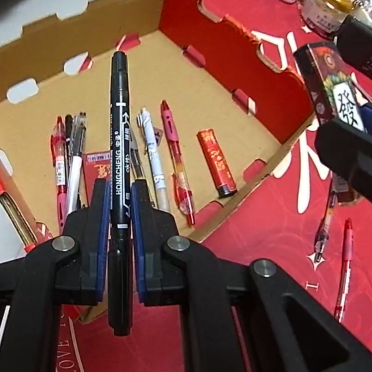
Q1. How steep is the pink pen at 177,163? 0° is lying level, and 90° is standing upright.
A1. 2 degrees

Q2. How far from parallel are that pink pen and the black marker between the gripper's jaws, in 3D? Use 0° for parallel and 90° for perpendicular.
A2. 8 degrees

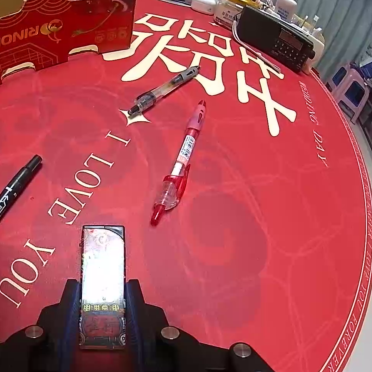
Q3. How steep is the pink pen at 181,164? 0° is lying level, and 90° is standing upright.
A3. 3 degrees

